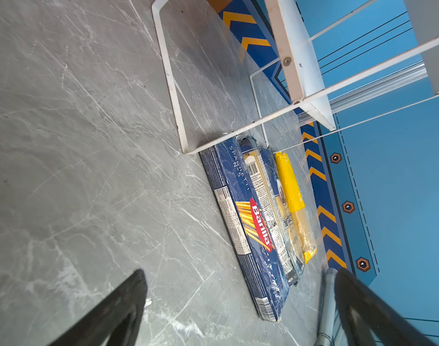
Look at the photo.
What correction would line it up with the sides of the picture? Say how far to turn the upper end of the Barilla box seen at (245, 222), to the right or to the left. Turn it to the right by 19°.
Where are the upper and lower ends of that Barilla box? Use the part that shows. (218, 143) and (278, 320)
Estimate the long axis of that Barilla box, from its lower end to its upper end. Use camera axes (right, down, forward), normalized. [-0.34, -0.94, -0.05]
